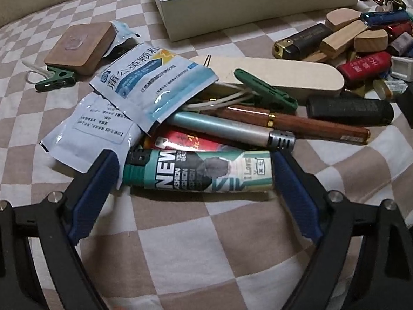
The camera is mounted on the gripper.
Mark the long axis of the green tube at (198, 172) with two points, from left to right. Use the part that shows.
(123, 166) and (272, 171)
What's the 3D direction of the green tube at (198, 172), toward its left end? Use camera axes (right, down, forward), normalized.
x=-1.00, y=-0.02, z=0.02
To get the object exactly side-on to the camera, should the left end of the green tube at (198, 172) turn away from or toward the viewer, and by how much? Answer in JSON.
{"turn": "toward", "degrees": 4}
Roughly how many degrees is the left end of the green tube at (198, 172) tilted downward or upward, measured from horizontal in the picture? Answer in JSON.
{"direction": "up", "degrees": 2}
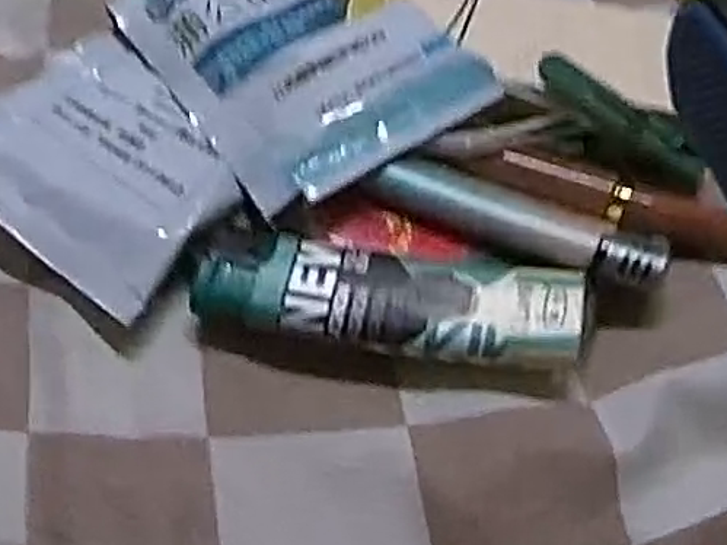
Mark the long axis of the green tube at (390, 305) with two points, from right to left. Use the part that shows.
(584, 332) and (198, 261)
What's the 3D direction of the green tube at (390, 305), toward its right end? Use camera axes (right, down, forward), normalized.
x=0.98, y=0.22, z=-0.05
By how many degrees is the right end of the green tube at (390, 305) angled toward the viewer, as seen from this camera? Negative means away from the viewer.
1
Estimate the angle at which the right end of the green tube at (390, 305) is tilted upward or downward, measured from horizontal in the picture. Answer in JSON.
{"direction": "down", "degrees": 10}
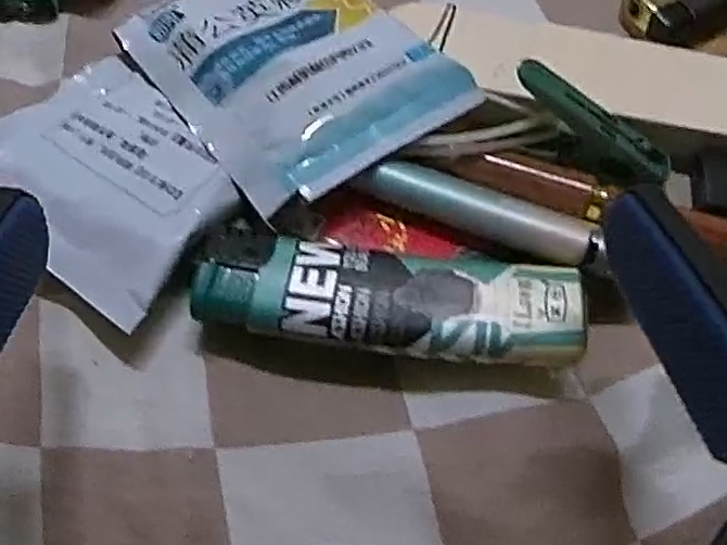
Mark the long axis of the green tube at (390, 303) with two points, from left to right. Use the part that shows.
(194, 267) and (588, 323)
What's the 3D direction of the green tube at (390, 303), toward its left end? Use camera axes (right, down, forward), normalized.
x=-0.99, y=-0.16, z=0.02
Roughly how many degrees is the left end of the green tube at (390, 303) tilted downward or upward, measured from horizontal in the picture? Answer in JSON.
{"direction": "up", "degrees": 8}
